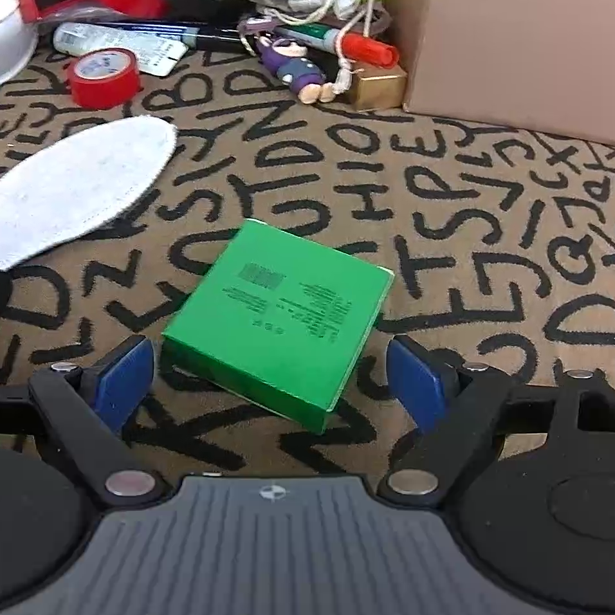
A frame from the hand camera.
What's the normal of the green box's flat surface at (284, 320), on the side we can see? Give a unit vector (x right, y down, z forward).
x=0.06, y=-0.51, z=-0.86
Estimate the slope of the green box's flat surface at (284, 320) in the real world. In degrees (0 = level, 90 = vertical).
3 deg
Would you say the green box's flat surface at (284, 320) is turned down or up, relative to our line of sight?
up
